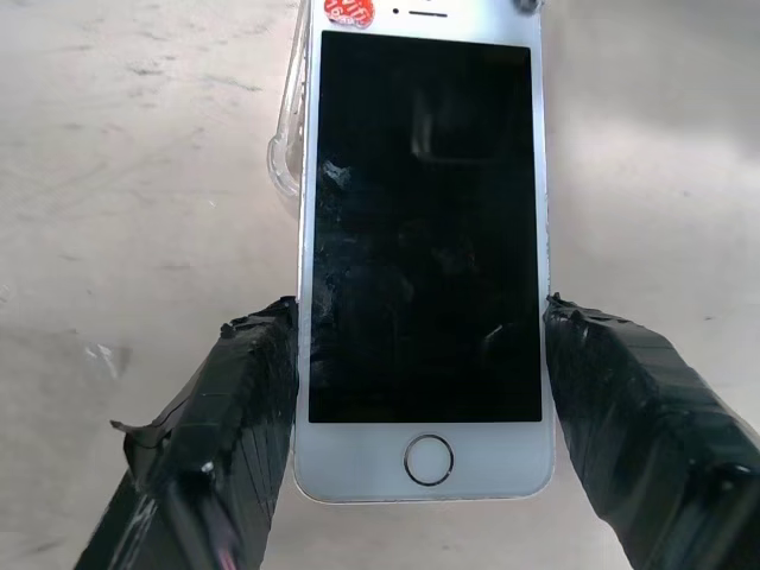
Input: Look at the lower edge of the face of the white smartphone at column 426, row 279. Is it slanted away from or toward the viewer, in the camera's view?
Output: Toward the viewer
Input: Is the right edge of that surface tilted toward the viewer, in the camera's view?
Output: No
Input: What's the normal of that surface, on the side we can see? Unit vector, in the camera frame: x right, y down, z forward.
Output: (0.08, -0.14, -0.99)
